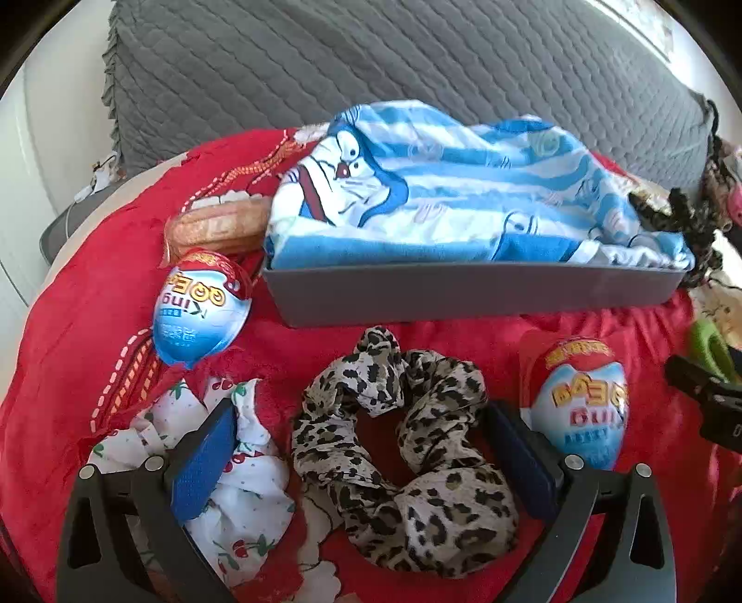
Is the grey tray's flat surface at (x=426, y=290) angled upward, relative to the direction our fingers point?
no

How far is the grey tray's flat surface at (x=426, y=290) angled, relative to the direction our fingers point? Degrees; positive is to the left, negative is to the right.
-1

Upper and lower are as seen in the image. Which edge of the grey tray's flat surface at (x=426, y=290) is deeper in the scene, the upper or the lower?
the lower edge

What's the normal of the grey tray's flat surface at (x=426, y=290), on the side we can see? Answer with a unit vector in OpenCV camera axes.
x=0.02, y=0.71, z=-0.70

